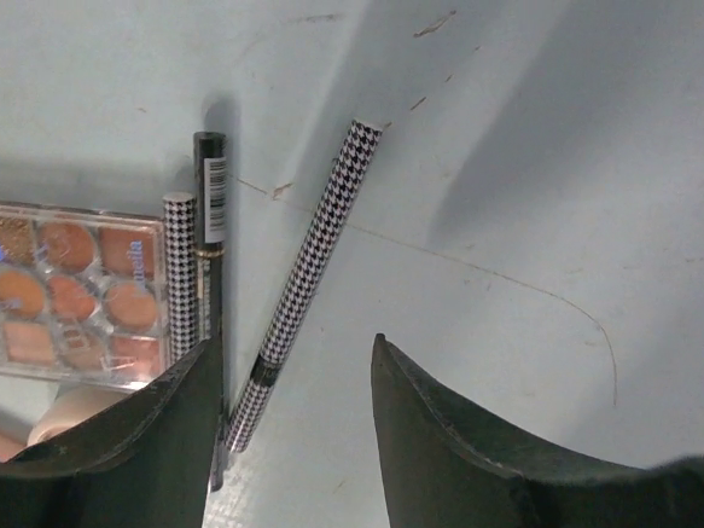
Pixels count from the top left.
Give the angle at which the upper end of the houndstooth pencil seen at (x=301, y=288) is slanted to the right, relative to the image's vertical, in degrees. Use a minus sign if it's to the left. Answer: 23
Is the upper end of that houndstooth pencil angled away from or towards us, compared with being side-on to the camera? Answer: towards us
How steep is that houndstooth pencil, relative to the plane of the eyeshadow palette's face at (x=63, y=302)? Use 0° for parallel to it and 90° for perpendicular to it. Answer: 1 degree
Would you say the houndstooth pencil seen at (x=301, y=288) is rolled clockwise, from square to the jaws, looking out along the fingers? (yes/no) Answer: yes
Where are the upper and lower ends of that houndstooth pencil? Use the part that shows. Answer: (x=370, y=124) and (x=232, y=451)
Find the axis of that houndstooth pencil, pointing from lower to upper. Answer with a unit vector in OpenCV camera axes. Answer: [0.39, -0.84, -0.39]
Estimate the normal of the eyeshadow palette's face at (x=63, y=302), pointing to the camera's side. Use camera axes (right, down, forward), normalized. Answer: [-0.03, 0.40, -0.92]
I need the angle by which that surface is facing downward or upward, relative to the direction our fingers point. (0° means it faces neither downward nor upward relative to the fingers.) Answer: 24 degrees upward
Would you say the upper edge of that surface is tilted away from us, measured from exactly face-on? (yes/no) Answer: no
